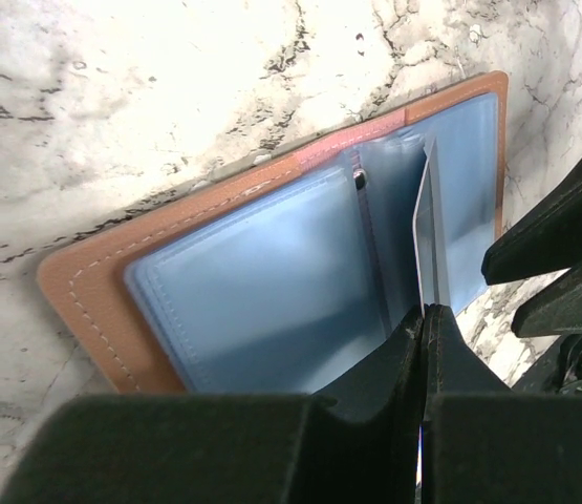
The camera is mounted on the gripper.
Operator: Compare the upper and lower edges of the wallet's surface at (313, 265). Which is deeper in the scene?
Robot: The lower edge.
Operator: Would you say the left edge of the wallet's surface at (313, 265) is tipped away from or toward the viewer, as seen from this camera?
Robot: Toward the viewer.
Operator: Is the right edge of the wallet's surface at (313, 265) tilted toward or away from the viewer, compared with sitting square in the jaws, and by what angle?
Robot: Away from the viewer by 55°.
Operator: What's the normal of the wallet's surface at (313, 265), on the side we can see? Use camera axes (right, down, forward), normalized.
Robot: (0.61, 0.25, -0.75)
